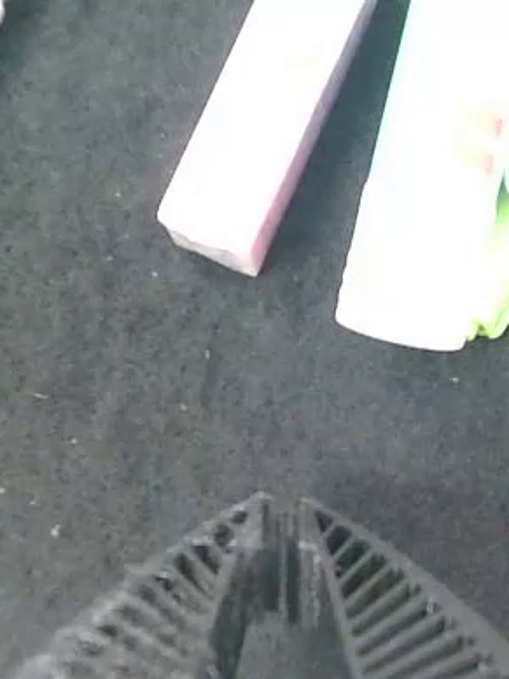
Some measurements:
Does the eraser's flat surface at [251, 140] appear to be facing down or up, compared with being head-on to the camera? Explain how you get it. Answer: Normal (right, down, forward): [-0.15, -0.14, -0.98]
Result: Up
